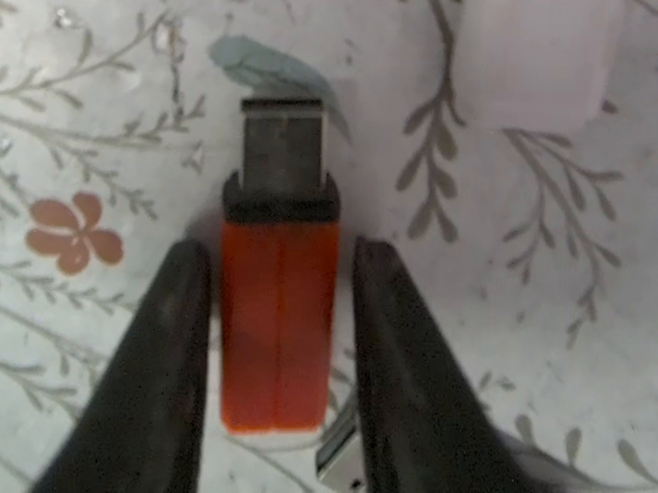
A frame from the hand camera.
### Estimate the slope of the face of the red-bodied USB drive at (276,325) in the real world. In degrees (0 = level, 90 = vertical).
2 deg.

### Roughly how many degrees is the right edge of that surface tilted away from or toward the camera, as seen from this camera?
5 deg away.

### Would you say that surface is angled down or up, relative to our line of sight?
Down.

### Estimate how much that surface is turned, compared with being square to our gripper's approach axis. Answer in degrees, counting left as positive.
-4

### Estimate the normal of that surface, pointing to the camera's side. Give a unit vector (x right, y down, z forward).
(0.13, 0.64, -0.75)

